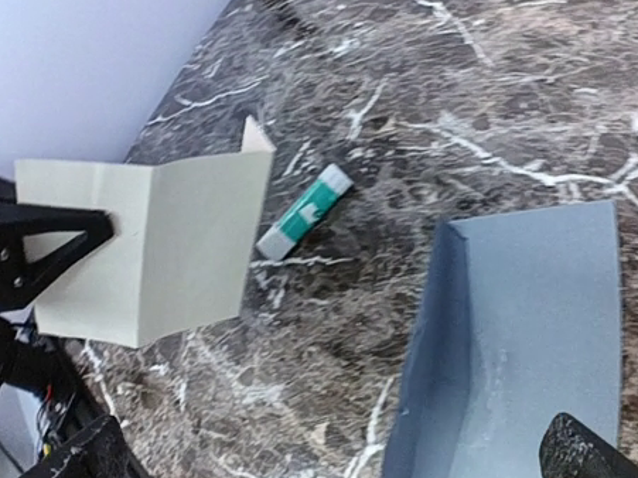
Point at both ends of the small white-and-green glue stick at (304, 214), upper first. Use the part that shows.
(344, 172) and (264, 255)
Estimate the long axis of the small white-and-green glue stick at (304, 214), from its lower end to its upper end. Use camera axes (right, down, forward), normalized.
(0.69, -0.71, -0.11)
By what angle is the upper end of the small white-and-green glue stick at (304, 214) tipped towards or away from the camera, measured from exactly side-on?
Towards by 5°
